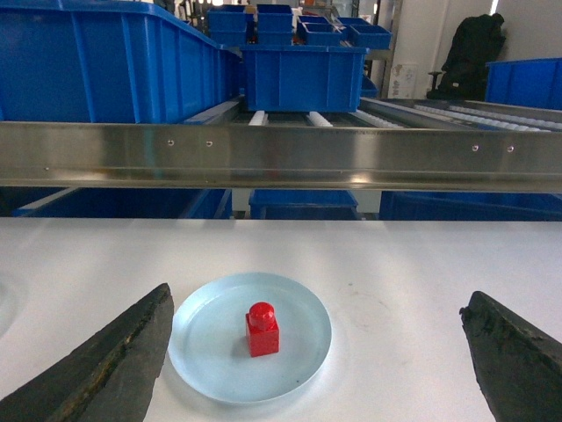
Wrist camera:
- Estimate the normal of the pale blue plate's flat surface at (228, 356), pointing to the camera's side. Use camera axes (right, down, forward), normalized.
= x=0.03, y=-0.86, z=-0.50
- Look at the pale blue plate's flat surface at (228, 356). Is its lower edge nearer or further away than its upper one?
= Nearer
